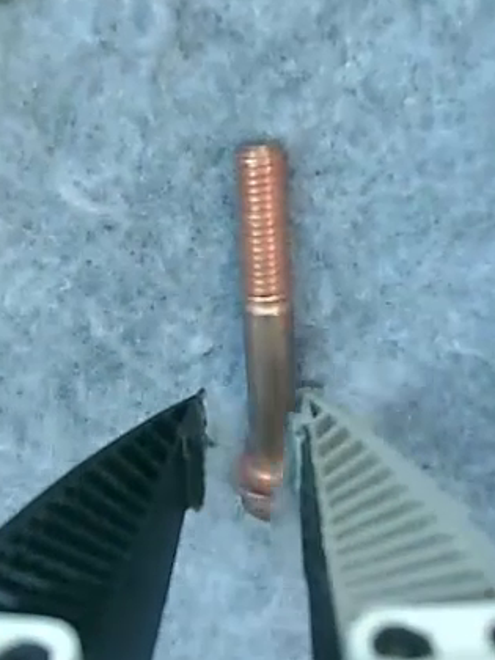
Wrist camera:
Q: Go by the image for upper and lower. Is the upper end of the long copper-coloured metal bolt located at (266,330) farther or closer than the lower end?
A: closer
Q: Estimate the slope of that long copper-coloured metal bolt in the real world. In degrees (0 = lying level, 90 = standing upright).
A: 2 degrees
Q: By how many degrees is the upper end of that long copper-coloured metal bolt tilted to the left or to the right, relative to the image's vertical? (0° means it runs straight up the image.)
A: 0 degrees
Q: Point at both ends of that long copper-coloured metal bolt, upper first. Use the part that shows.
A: (265,143) and (268,519)
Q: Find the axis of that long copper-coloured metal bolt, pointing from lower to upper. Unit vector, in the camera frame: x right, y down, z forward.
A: x=-0.02, y=-0.91, z=-0.41
